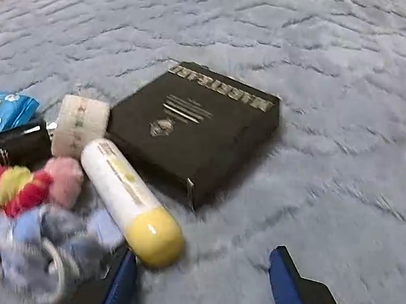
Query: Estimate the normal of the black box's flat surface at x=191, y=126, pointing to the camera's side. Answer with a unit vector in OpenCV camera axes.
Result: [-0.08, -0.68, -0.72]
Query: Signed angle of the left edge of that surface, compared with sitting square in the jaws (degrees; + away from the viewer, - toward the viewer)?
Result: 5
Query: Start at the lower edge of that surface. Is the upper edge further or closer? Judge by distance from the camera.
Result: Further.
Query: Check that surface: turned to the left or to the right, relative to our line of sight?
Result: To the left.
